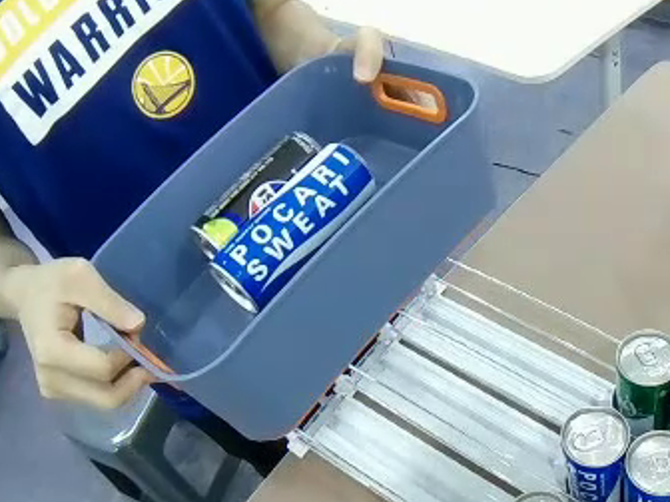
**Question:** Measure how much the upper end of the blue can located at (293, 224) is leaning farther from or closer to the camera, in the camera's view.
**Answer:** Farther from the camera by 16°.

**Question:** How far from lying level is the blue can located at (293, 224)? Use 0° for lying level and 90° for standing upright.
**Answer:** 3°.

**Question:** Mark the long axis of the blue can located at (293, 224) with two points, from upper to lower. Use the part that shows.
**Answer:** (360, 157) and (229, 294)

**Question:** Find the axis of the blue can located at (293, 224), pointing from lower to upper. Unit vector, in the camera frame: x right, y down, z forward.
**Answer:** x=0.65, y=-0.70, z=0.28

